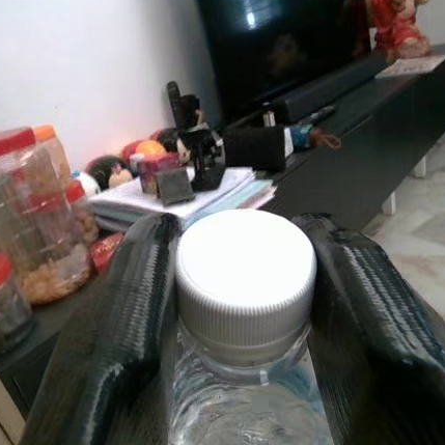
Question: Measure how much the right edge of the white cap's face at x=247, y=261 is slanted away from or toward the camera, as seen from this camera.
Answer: 1 degree toward

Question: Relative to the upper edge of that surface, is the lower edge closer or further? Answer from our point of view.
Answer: closer

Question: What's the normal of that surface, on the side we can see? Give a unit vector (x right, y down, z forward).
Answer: [-0.05, -0.77, -0.64]

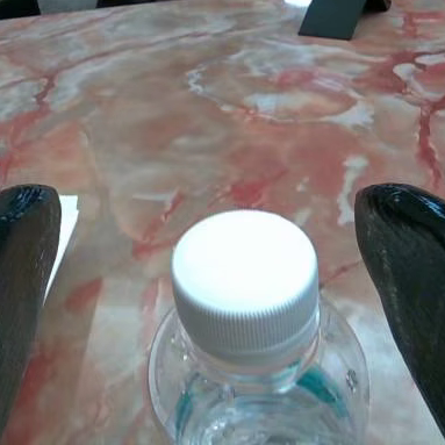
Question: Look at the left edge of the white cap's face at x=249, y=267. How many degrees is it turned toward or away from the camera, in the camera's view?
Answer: 6 degrees away

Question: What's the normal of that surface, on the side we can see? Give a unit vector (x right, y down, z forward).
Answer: [-0.12, -0.72, -0.68]

